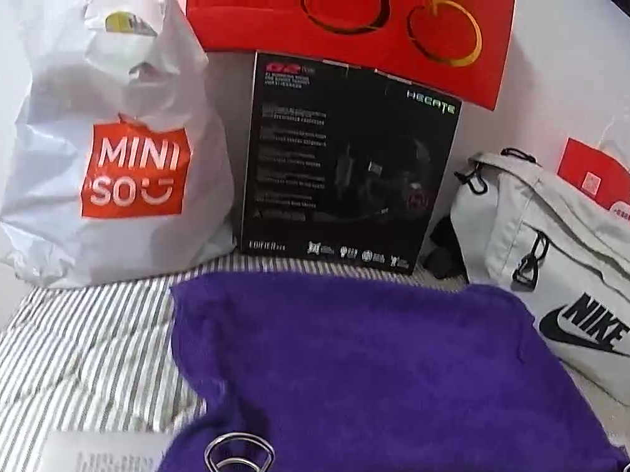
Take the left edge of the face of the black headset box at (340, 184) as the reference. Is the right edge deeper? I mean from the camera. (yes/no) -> yes
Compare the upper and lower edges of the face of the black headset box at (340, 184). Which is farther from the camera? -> lower
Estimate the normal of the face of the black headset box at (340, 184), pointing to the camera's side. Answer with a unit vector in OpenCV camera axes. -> (0.15, 0.40, -0.91)
